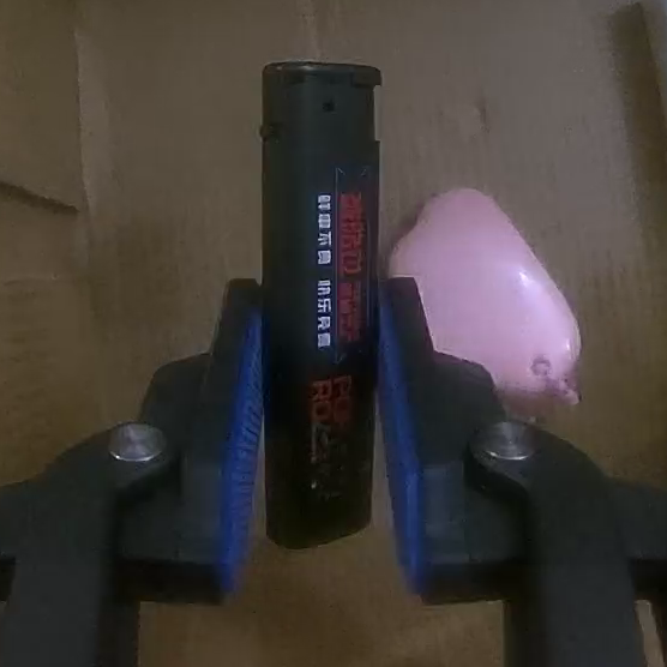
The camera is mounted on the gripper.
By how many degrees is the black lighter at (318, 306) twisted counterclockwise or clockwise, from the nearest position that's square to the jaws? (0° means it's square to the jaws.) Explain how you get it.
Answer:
Ends: upper (313, 60); lower (324, 549)
Axis, lower to upper (right, down, forward): [-0.02, -0.96, -0.28]
Fingers: [-0.03, -0.54, 0.84]
Result: counterclockwise by 2 deg
